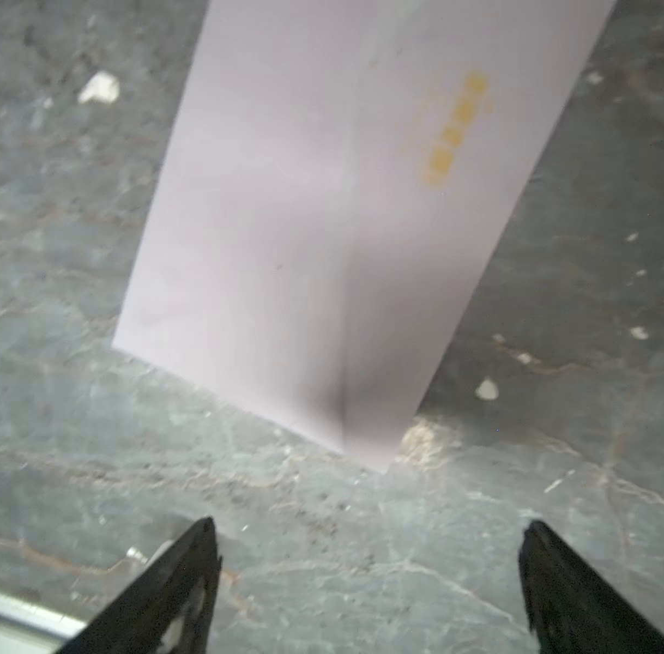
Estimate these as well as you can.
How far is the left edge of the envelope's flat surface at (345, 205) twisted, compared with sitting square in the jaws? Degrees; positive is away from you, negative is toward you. 2
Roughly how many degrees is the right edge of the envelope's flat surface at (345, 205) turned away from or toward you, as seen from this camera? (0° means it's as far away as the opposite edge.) toward by 6°
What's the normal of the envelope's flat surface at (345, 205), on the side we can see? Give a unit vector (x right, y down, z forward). x=-0.13, y=0.22, z=-0.97
